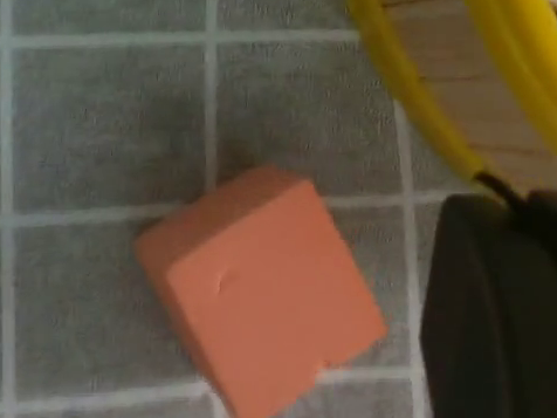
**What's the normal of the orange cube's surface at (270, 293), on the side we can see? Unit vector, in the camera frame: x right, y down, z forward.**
x=0.33, y=0.08, z=-0.94

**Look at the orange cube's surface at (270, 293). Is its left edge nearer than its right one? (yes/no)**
Yes.

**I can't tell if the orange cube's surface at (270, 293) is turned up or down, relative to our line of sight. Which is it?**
Down.

